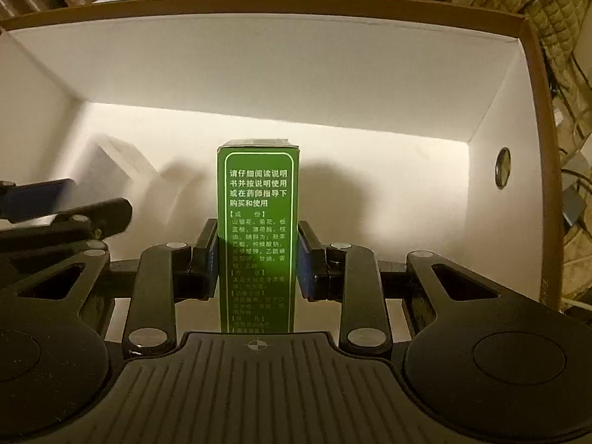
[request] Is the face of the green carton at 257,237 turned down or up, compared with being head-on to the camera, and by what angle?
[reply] 12° down
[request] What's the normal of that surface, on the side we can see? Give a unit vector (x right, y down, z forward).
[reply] x=0.10, y=0.16, z=-0.98
